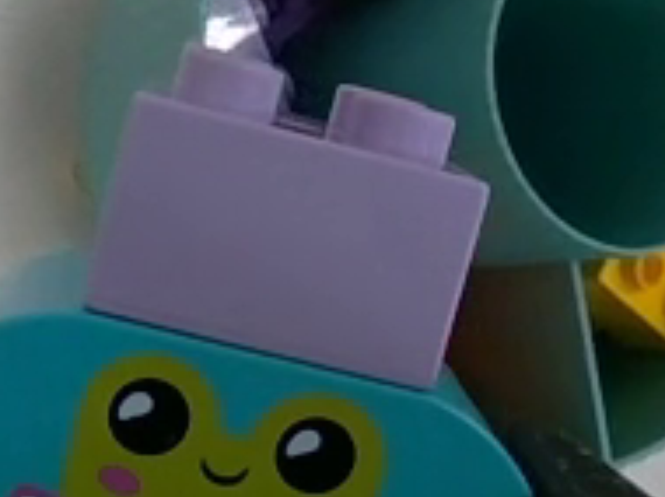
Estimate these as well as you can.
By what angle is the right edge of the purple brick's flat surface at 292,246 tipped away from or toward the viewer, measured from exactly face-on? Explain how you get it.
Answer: Normal (right, down, forward): (0.09, 0.18, -0.98)
Result: Away by 4°
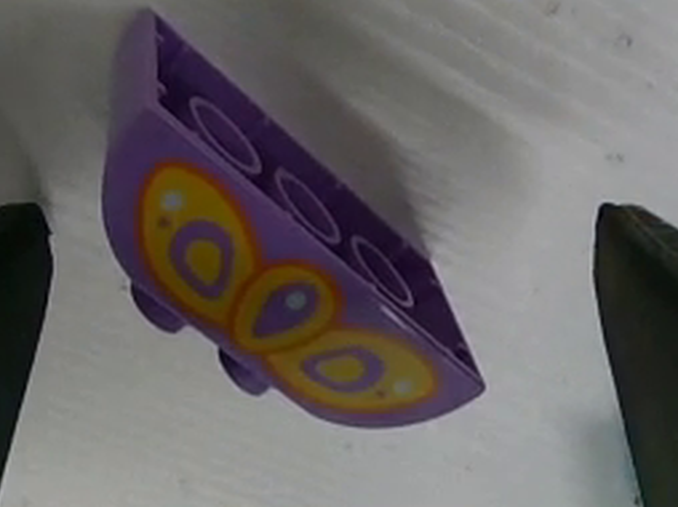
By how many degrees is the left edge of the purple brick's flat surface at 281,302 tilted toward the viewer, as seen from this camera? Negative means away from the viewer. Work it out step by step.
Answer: Normal (right, down, forward): (0.16, 0.55, -0.82)
Result: 8
